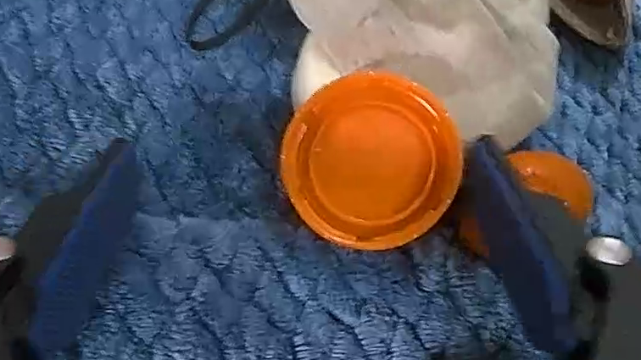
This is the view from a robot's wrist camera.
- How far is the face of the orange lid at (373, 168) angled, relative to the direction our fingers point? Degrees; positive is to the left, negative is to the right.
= 4
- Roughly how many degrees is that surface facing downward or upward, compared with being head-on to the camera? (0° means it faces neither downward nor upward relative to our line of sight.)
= 2 degrees up
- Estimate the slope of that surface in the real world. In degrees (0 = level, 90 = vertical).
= 29 degrees
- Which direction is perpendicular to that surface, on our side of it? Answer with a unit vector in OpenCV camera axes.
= (-0.01, -0.01, -1.00)
